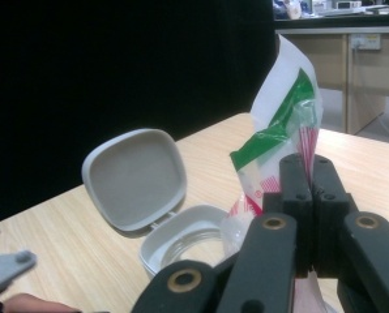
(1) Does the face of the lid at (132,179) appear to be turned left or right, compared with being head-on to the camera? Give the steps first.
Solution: Normal (right, down, forward): [0.62, 0.21, -0.75]
Result: Right.
